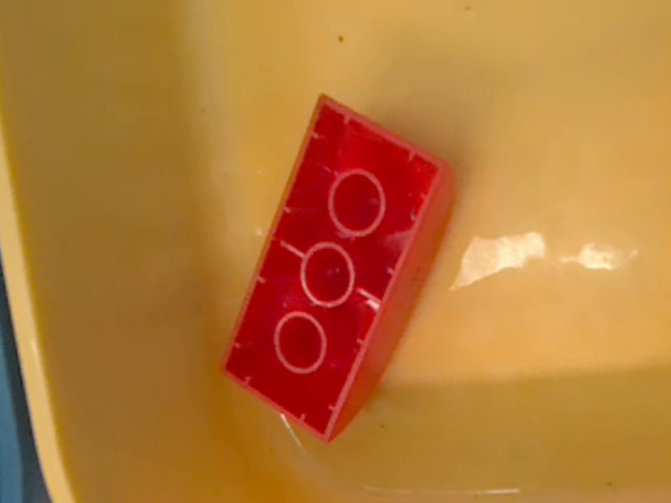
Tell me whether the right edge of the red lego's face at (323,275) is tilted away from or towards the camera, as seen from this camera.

towards the camera

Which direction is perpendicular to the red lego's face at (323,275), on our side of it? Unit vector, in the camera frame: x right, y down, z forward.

(-0.37, 0.04, -0.93)

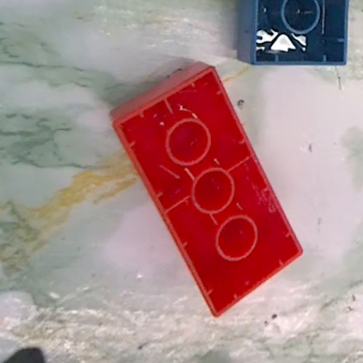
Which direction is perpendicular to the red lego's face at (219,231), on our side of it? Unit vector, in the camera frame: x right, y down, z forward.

(0.14, 0.21, -0.97)

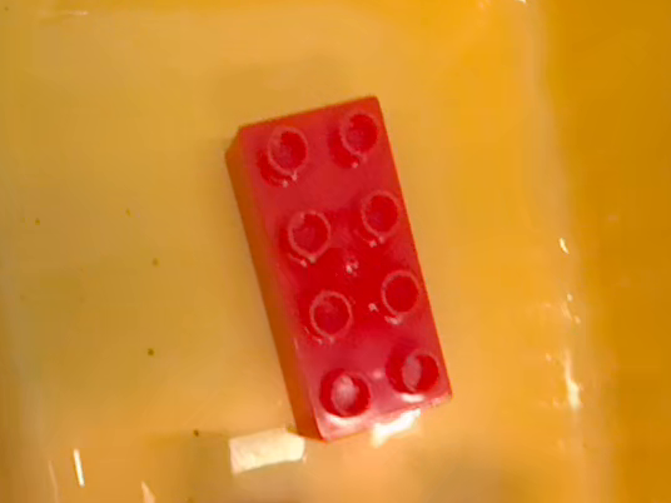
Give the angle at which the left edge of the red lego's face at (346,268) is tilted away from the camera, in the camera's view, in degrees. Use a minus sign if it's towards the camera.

-13

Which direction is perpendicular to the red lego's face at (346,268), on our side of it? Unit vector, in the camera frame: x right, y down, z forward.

(0.21, -0.14, -0.97)

